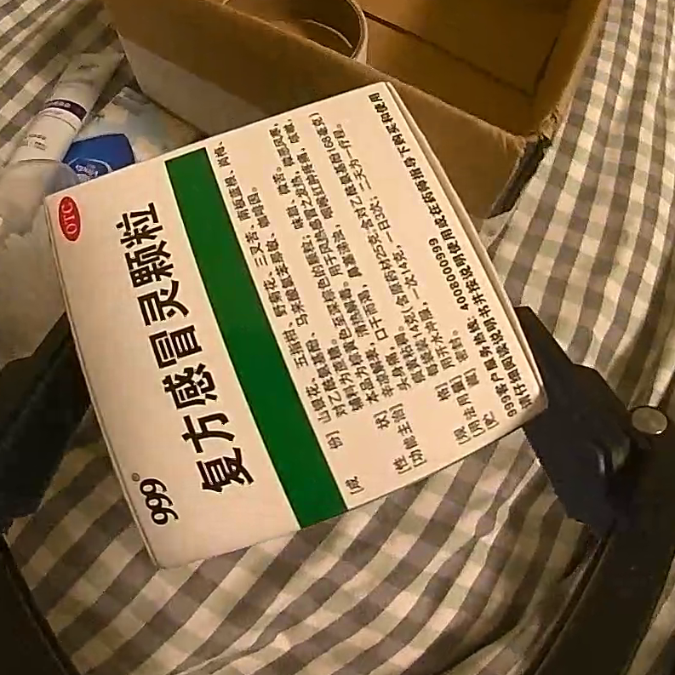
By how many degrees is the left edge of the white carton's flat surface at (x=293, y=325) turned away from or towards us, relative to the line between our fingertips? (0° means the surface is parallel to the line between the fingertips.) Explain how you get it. Normal (right, down, forward): [0.07, -0.14, -0.99]
Line between the fingertips: [1.00, -0.01, 0.07]
Result: 0°
